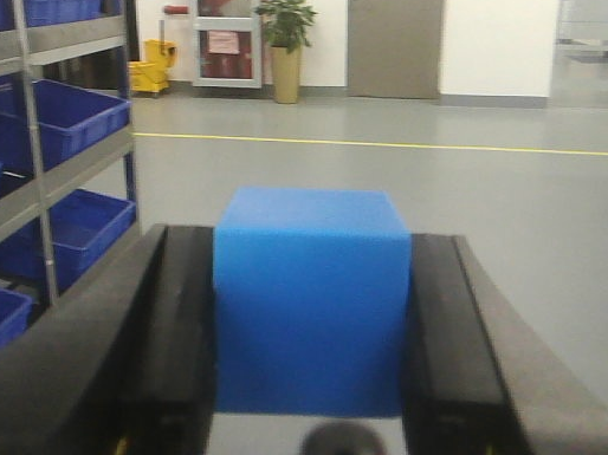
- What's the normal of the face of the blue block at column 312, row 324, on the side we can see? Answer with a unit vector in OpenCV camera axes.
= (-0.02, 0.33, -0.94)
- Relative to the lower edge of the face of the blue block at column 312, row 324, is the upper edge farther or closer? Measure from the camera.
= Closer
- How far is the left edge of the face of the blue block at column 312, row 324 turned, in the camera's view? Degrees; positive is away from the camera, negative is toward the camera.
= 1
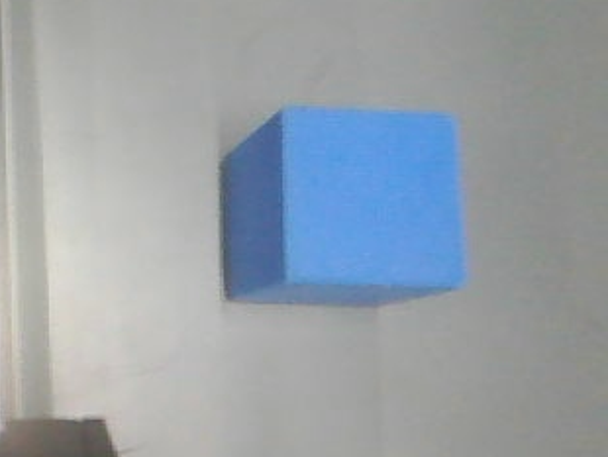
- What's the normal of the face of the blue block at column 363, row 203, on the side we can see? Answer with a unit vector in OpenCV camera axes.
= (0.40, -0.22, -0.89)
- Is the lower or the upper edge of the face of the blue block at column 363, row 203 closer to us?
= The lower edge
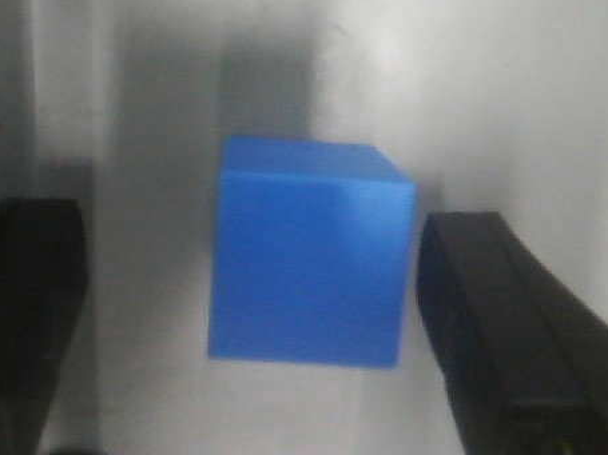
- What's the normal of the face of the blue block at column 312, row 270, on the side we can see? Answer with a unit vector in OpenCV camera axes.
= (0.08, 0.25, -0.96)
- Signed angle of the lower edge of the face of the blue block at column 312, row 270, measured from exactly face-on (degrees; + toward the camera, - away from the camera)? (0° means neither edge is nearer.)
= -18
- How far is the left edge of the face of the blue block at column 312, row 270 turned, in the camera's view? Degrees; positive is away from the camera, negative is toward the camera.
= -5
